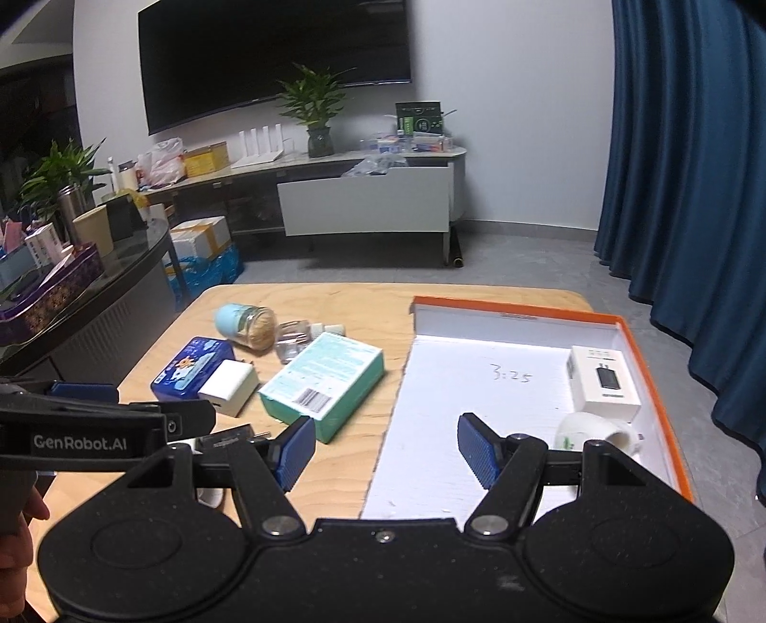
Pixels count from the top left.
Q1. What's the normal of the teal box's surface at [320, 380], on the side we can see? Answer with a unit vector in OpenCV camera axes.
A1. [-0.04, -0.84, -0.54]

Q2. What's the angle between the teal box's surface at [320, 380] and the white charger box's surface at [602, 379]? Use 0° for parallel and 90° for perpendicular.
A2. 2°

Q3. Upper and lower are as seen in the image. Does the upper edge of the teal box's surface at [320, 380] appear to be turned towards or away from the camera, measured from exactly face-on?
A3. away

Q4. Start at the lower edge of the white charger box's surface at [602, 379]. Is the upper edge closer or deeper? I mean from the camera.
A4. deeper

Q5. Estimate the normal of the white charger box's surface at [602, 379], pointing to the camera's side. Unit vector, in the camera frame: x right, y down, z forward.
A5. [-0.06, -0.83, -0.56]

